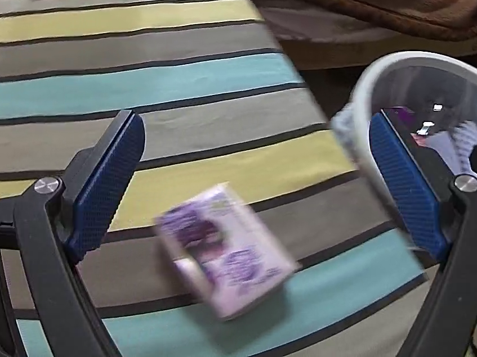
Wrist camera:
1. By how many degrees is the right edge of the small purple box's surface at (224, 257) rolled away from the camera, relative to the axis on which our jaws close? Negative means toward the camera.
7
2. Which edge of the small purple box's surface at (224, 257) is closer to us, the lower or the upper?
The lower edge
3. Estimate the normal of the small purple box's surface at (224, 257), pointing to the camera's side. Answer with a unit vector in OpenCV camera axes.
[0.08, -0.49, -0.87]
